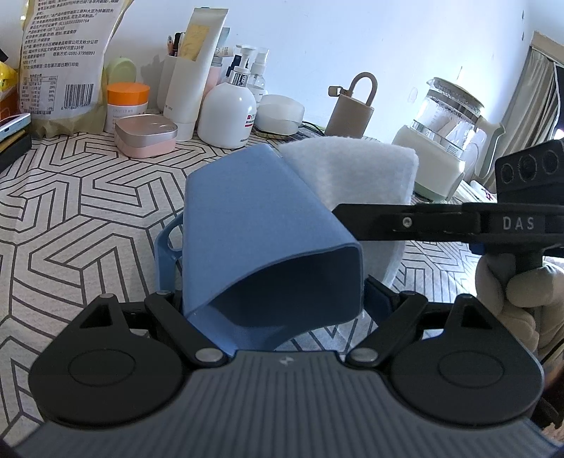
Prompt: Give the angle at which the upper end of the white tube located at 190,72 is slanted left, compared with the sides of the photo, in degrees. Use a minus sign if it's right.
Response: -13

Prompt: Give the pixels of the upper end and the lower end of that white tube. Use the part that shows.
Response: 209,5 and 178,141

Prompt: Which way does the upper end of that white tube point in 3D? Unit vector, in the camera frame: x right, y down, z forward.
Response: (0.26, -0.83, -0.50)

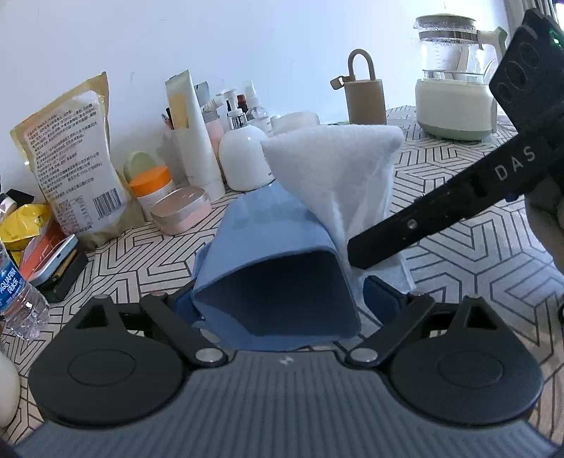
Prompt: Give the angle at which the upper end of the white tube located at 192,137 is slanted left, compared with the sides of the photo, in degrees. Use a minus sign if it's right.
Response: 16

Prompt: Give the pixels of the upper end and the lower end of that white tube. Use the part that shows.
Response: 176,73 and 212,201

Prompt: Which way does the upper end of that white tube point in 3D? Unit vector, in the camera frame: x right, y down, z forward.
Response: (-0.21, -0.86, -0.47)

